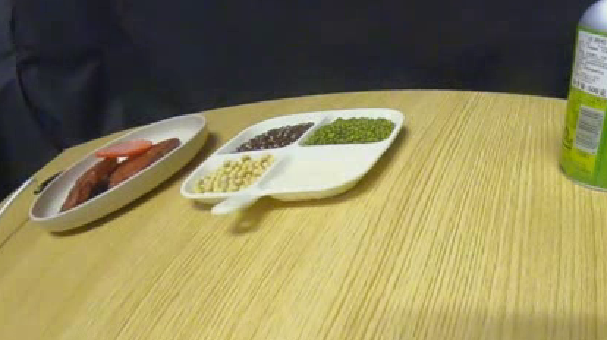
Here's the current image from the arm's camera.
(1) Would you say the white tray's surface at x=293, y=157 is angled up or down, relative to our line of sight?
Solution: up
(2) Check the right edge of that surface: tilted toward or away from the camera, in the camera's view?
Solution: toward
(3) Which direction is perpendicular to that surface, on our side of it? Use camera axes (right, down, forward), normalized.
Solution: [-0.25, -0.87, -0.43]
